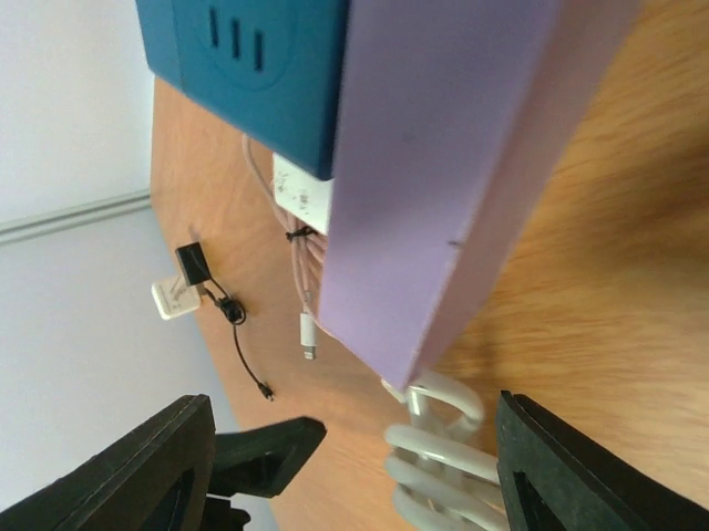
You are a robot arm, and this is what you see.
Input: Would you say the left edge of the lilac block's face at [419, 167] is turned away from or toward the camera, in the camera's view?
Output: away from the camera
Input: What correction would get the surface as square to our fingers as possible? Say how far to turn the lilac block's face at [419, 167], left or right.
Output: turn it 43° right
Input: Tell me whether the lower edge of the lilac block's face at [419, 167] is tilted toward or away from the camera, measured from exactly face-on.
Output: away from the camera
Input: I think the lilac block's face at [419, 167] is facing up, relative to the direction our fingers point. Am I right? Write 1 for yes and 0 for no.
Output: 0
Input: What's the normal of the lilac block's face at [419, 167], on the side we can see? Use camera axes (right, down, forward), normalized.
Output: x=-0.68, y=0.43, z=-0.60
